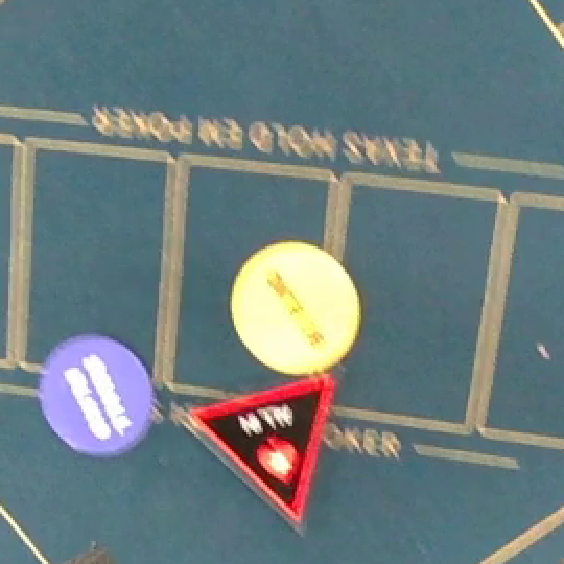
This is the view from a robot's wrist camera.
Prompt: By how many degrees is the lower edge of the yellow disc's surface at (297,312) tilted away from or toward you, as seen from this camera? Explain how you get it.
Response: Normal (right, down, forward): x=-0.18, y=-0.03, z=-0.98
Result: 0 degrees

